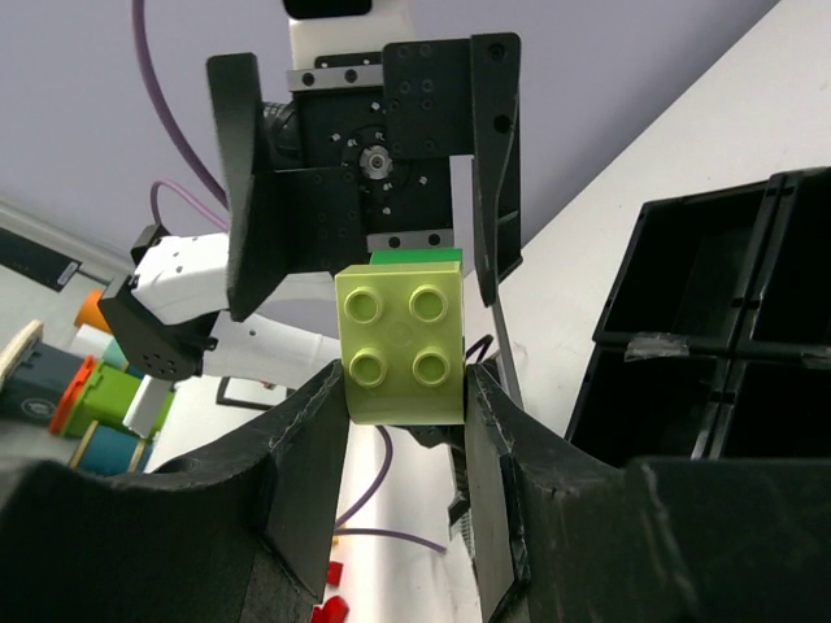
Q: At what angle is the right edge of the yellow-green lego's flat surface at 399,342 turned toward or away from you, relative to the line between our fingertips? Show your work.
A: Normal (right, down, forward): x=-0.05, y=0.24, z=-0.97
Line between the fingertips: x=1.00, y=0.00, z=-0.03
Result: 1° toward
